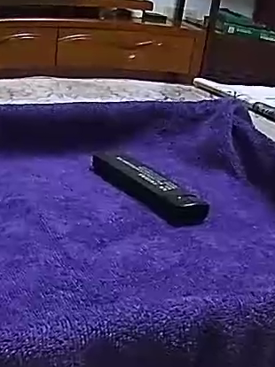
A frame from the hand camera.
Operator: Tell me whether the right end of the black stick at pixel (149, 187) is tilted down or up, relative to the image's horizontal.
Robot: down
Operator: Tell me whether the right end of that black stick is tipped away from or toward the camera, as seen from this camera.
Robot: toward
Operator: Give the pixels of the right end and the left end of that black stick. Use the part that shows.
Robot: (204, 220) and (92, 156)
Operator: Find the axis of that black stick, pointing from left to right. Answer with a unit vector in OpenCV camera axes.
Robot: x=0.64, y=0.37, z=-0.68
